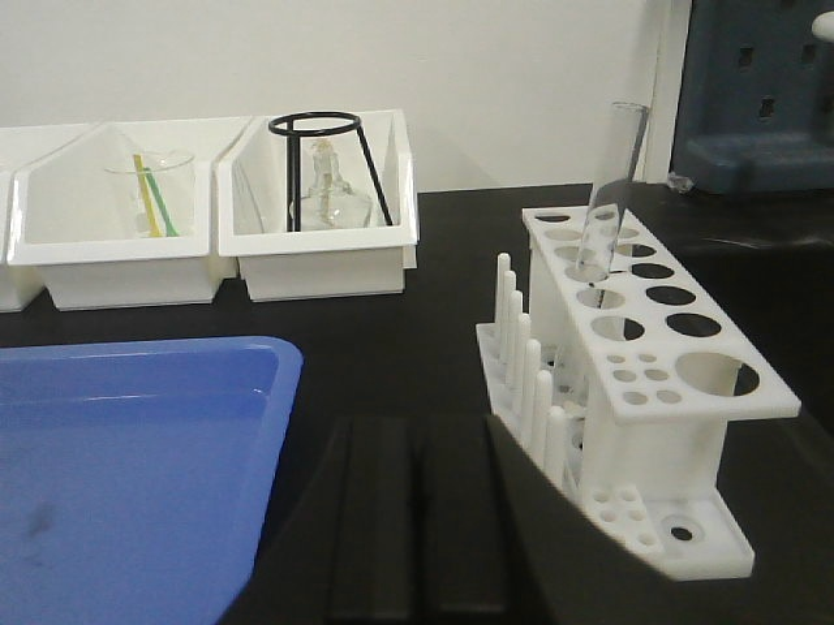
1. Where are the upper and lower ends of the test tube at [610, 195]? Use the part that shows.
[633, 103] and [589, 282]
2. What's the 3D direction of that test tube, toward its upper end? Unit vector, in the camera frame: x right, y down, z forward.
x=-0.05, y=-0.62, z=-0.78
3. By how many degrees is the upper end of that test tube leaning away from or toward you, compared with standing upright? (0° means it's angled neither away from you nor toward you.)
22° toward
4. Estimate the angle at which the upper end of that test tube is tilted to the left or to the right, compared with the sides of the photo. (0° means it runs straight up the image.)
14° right
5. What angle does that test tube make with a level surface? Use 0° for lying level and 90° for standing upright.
67°
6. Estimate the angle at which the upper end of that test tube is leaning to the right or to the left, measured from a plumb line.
6° right
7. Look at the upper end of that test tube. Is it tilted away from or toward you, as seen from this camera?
Toward
